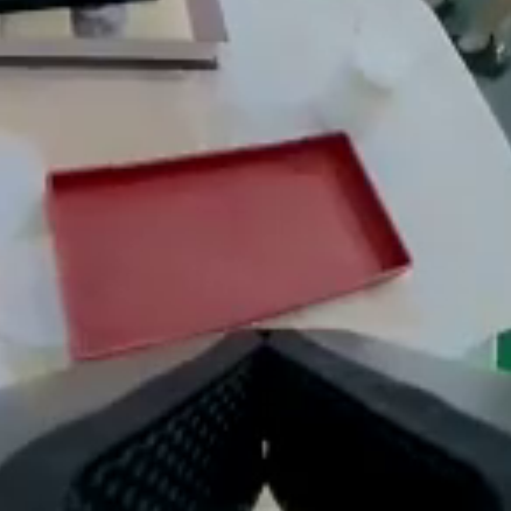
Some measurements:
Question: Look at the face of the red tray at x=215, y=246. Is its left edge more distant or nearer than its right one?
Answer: nearer

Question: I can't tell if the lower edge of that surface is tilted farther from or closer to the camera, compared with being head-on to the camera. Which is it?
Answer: closer

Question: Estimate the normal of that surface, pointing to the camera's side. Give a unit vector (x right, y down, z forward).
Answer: x=0.28, y=-0.38, z=-0.88

